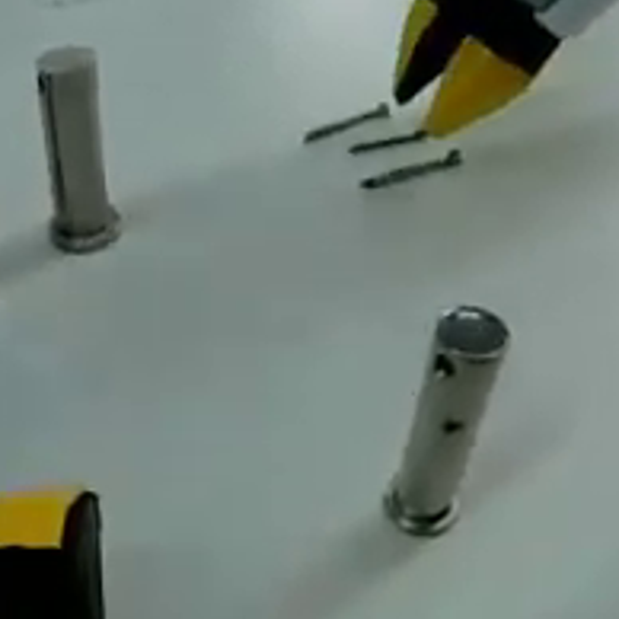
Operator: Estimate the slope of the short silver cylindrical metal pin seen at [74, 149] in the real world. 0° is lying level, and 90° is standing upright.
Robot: 89 degrees
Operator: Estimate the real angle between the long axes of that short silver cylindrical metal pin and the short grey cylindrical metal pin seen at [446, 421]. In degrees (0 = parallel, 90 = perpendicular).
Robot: 0 degrees
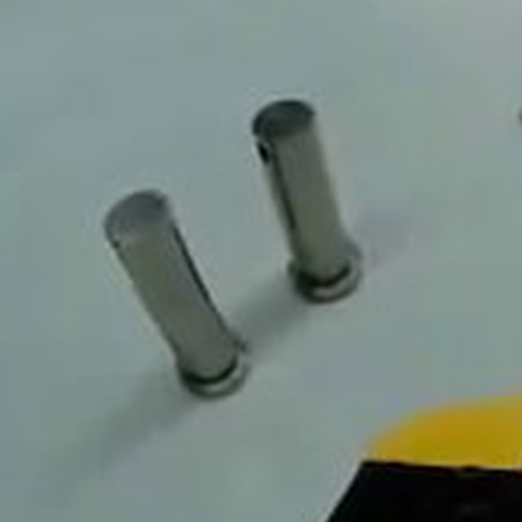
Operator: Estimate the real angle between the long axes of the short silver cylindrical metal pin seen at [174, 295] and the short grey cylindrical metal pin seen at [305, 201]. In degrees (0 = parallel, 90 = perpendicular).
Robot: 1 degree
